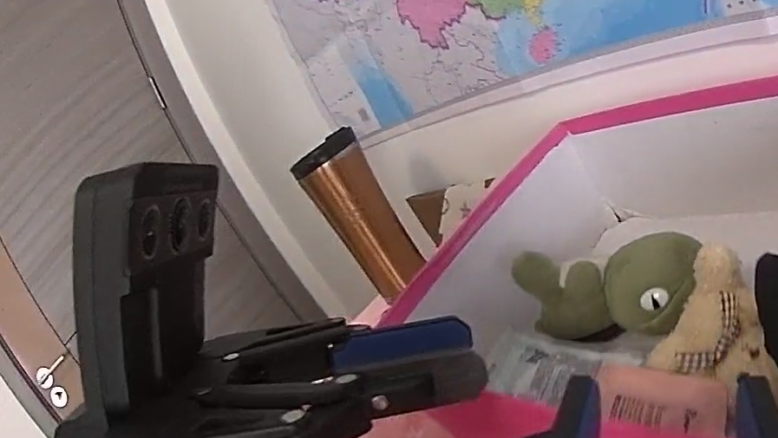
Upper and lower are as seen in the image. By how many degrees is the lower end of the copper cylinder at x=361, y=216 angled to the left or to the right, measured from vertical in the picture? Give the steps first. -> Ends: lower x=406, y=289; upper x=320, y=141
Result: right by 30°
